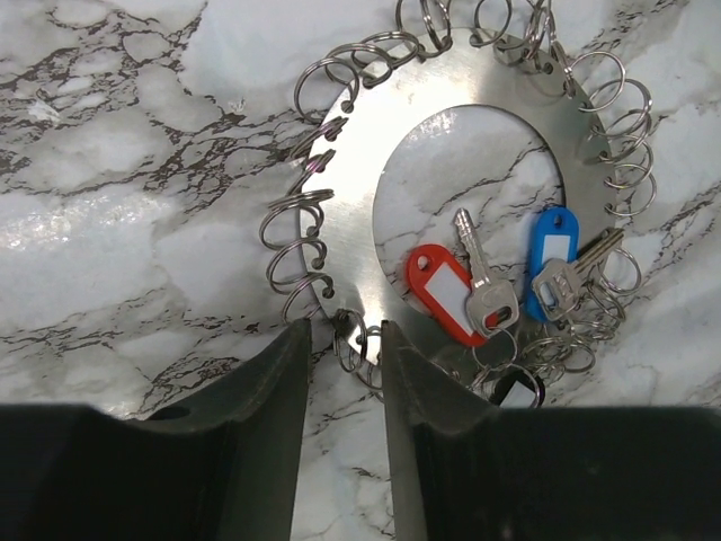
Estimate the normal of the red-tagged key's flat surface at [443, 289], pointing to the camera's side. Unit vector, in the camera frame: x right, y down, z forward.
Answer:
x=0.37, y=0.04, z=-0.93
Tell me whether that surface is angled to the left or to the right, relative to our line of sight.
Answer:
Right
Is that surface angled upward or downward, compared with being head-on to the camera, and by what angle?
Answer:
5 deg down
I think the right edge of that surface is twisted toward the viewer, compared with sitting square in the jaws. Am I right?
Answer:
No
